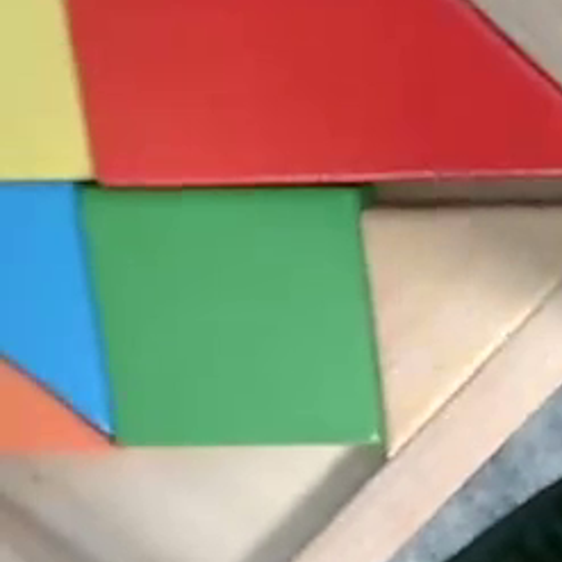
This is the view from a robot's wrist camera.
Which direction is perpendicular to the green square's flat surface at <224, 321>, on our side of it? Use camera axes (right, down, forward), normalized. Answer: x=-0.38, y=0.26, z=-0.89
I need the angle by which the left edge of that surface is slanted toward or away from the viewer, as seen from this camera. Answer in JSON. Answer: {"direction": "away", "degrees": 26}
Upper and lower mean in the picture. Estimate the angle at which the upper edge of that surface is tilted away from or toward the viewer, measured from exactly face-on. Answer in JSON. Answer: {"direction": "toward", "degrees": 19}
